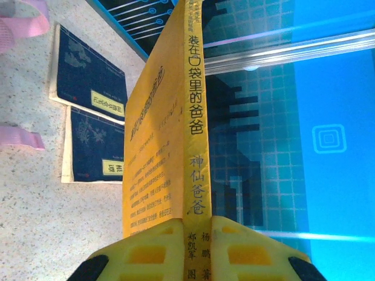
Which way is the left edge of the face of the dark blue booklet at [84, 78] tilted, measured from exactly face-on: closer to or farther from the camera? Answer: Closer
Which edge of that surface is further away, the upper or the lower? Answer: The upper edge
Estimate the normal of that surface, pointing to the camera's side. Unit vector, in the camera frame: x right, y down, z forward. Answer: x=0.93, y=-0.17, z=-0.33
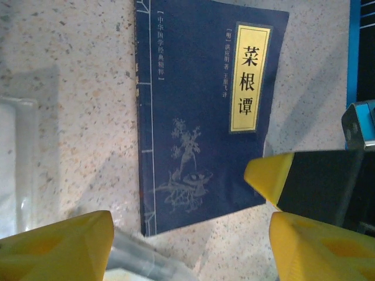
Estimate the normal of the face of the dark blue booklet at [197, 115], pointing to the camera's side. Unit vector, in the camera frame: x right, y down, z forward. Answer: x=0.50, y=0.11, z=-0.86
